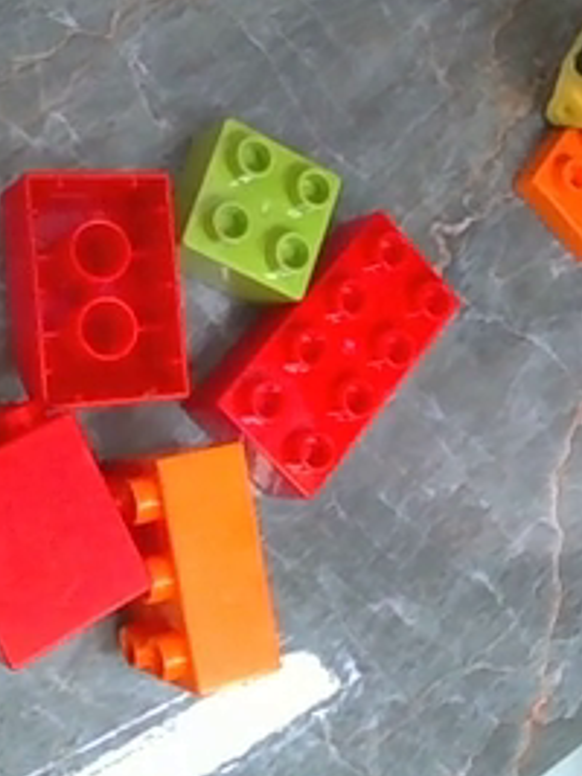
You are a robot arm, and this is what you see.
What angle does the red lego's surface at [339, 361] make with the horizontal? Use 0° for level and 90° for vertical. 1 degree.
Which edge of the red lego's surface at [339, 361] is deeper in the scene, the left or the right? Right.
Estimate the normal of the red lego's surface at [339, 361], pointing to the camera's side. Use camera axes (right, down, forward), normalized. x=0.49, y=-0.04, z=-0.87
